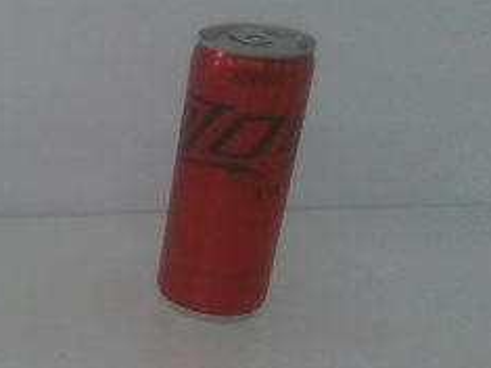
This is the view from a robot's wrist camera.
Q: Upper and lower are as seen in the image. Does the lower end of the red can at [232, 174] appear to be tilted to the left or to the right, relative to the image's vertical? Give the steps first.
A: Ends: lower [202, 316]; upper [264, 25]
Result: Left.
